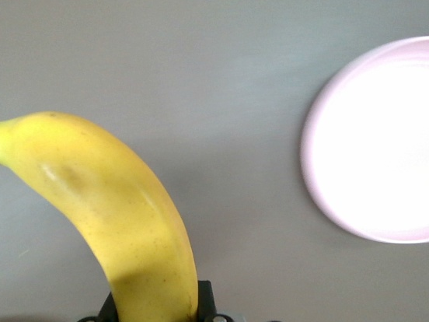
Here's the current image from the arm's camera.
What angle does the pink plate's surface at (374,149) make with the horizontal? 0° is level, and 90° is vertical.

1 degree

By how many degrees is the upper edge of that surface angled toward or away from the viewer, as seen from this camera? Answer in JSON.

{"direction": "toward", "degrees": 5}

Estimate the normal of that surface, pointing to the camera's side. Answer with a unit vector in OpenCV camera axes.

(-0.03, 0.10, -0.99)

